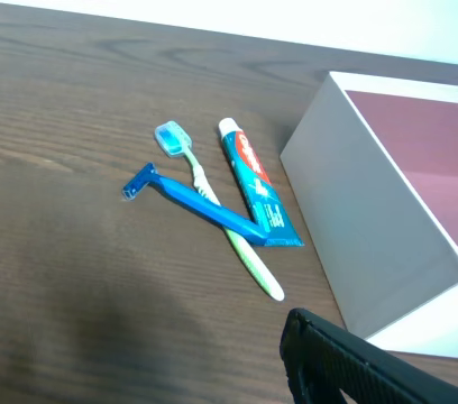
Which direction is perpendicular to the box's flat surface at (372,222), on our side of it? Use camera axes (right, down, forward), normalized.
(-0.94, -0.05, -0.35)
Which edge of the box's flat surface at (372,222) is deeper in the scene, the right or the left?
The left edge
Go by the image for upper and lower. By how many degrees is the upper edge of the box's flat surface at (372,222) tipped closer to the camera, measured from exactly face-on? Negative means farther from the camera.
-3
